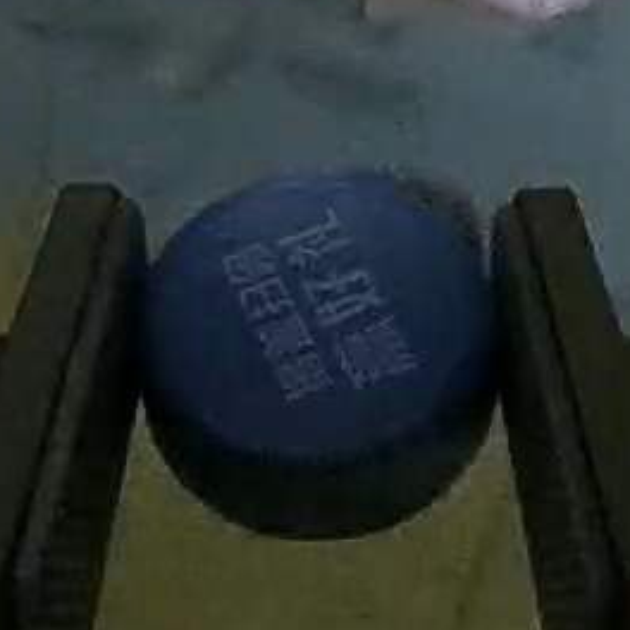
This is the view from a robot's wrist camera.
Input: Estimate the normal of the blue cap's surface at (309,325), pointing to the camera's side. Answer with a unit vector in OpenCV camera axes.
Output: x=0.01, y=-0.47, z=-0.88
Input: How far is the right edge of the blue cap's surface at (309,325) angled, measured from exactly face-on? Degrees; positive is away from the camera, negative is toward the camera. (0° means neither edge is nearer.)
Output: 1
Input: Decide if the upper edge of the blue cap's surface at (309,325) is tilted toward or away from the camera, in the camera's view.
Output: away
